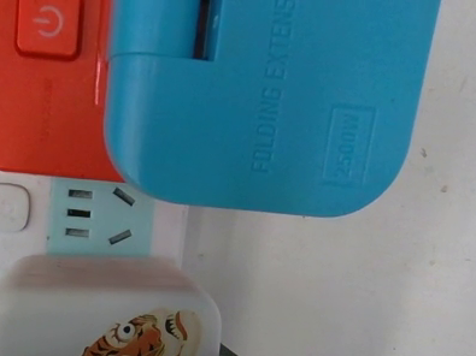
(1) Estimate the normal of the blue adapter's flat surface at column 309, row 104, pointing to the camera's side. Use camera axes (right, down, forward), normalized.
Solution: x=0.29, y=0.00, z=-0.96
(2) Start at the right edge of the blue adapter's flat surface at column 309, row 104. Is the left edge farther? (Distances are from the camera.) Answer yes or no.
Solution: No.
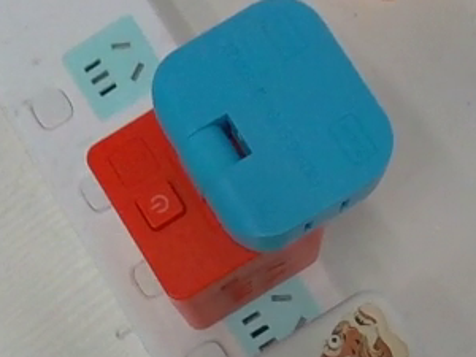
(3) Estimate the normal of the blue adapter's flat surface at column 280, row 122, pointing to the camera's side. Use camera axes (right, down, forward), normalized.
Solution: x=-0.05, y=-0.34, z=-0.94
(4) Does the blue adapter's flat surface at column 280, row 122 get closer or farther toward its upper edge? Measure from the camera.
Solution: Farther.
